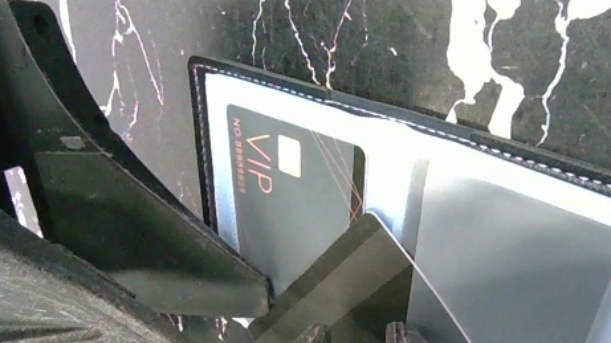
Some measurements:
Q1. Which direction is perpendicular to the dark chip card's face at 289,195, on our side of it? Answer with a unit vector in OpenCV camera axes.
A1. x=-0.68, y=0.25, z=-0.69

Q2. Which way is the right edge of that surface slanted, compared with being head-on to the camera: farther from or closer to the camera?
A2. closer to the camera

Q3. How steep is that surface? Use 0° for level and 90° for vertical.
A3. 2°

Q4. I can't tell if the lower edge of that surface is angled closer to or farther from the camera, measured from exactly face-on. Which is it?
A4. farther from the camera

